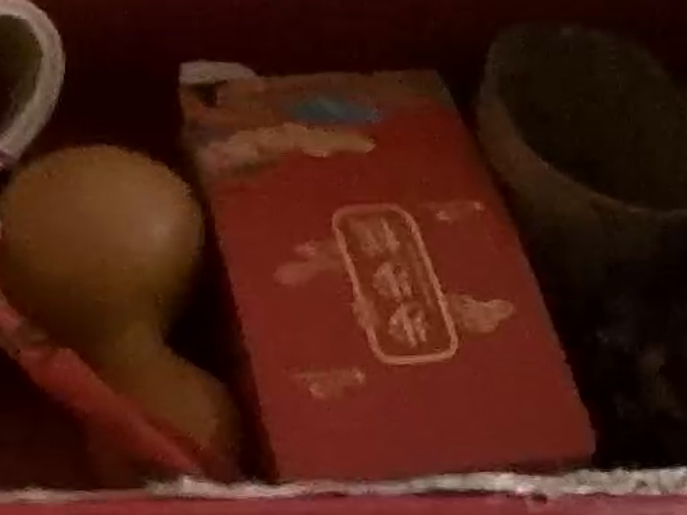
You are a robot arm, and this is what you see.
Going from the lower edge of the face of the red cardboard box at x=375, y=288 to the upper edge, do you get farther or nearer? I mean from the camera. Farther
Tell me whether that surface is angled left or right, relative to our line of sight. Right
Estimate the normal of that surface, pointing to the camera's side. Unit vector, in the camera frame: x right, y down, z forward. [0.16, -0.59, -0.79]
